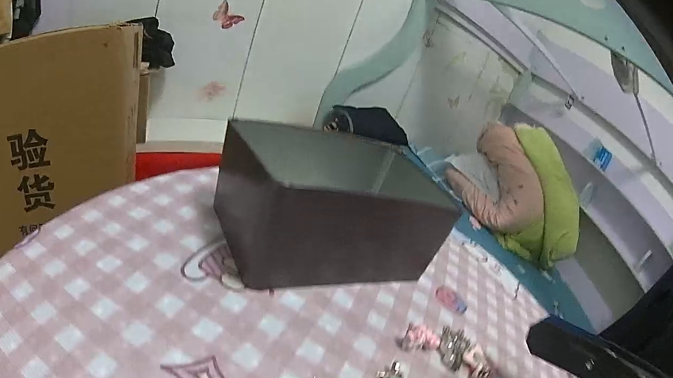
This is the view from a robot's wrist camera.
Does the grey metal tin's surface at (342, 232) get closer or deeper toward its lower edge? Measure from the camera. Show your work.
Normal (right, down, forward): (0.44, 0.52, -0.73)
Result: Deeper.
